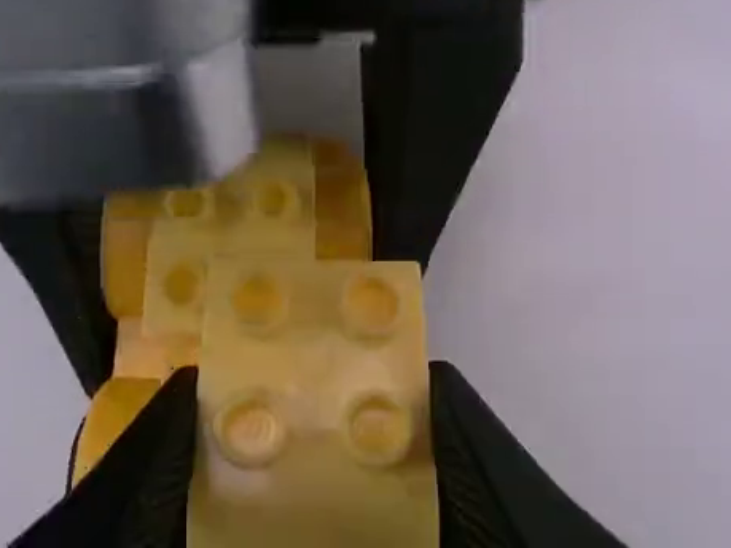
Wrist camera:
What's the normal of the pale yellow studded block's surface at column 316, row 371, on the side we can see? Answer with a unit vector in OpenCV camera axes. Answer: (0.06, -0.38, -0.92)
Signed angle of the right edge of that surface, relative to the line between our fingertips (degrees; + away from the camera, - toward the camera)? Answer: 0
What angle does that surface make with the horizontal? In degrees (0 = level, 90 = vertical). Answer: 9 degrees
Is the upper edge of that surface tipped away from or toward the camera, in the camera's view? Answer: away from the camera
